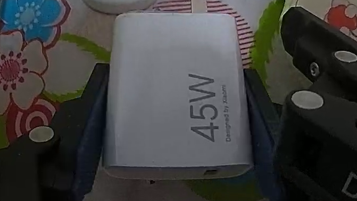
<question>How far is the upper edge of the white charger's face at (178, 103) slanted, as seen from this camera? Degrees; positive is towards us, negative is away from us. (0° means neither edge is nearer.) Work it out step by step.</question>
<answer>Normal (right, down, forward): [0.01, -0.34, -0.94]
Result: -20</answer>
